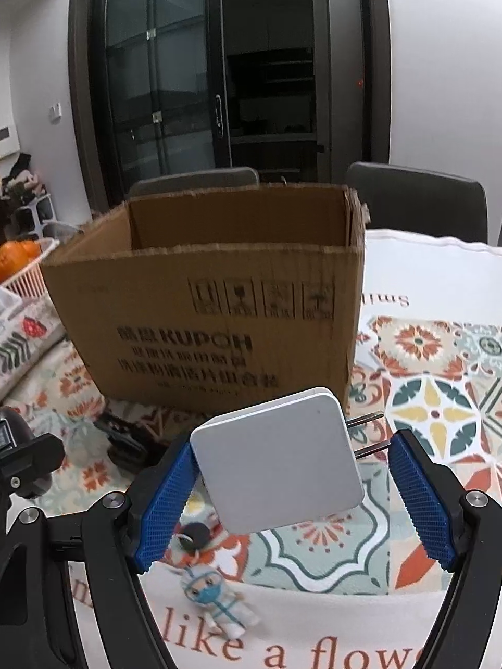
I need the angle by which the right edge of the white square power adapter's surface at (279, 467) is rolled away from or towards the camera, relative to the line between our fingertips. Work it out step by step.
Normal (right, down, forward): x=-0.14, y=-0.04, z=-0.99
Line between the fingertips: x=0.99, y=0.00, z=-0.13
Result: 1 degree towards the camera

